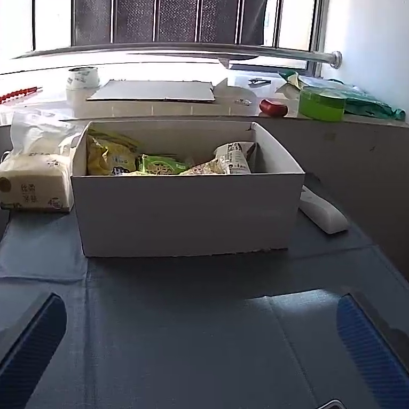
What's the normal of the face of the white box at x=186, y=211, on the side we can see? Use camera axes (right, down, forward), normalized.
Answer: x=0.15, y=0.54, z=-0.83
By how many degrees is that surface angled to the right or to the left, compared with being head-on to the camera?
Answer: Right by 7°
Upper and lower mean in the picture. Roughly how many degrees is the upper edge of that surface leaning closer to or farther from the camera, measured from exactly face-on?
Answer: Closer by 34°
